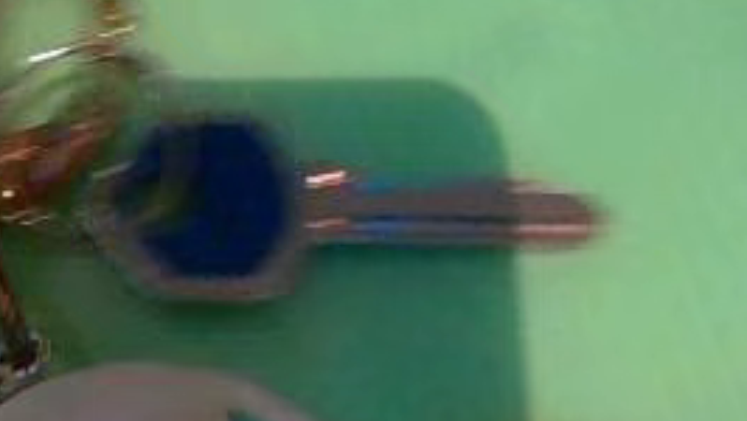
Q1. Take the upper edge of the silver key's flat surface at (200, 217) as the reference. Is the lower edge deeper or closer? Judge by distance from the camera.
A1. Closer.

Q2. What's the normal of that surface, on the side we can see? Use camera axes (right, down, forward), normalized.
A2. [0.24, -0.43, -0.87]

